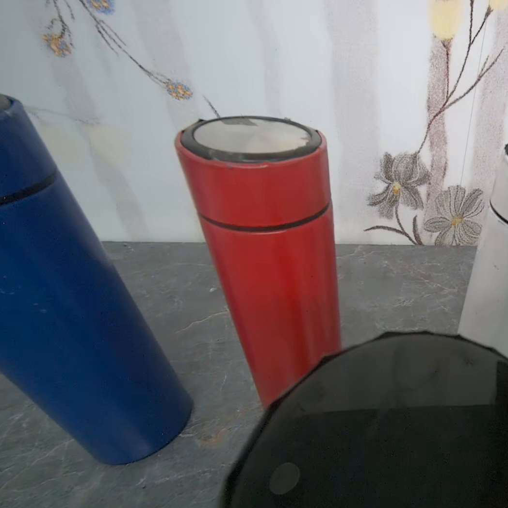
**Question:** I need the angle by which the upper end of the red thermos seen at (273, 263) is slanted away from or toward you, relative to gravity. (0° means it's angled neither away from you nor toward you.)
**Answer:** 3° away

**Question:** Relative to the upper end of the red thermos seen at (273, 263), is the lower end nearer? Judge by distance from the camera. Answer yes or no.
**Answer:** no

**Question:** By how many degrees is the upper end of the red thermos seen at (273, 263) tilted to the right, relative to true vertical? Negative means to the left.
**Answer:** 0

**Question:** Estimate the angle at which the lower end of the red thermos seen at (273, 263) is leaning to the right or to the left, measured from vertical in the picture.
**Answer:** 11° right

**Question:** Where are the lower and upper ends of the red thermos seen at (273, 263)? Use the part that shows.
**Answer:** (298, 395) and (246, 115)

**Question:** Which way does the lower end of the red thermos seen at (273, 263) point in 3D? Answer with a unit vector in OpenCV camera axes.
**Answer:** [0.16, 0.85, 0.51]

